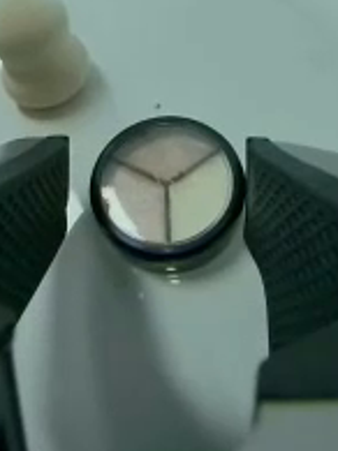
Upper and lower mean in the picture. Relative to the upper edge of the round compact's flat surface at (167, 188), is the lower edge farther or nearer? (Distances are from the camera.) Nearer
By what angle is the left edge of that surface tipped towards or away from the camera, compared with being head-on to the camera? Away from the camera by 8 degrees
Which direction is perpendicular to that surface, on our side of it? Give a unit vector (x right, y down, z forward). x=-0.13, y=-0.26, z=-0.96
